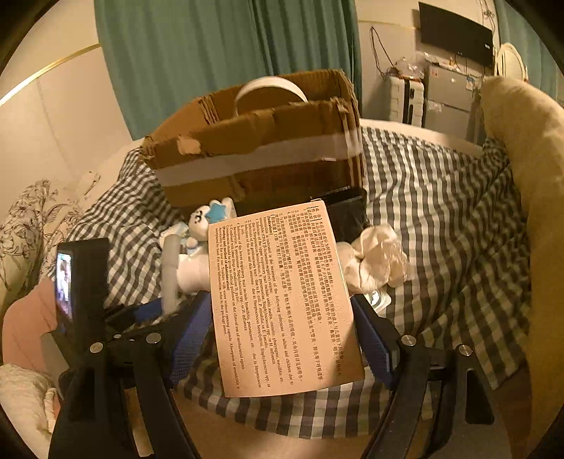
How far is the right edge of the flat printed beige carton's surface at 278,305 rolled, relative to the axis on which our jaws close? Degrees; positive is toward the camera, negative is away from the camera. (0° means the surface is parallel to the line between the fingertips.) 7
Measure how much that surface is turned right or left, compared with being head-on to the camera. Left by 8 degrees
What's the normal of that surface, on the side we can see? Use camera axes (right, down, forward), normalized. x=-0.12, y=-0.42, z=-0.90
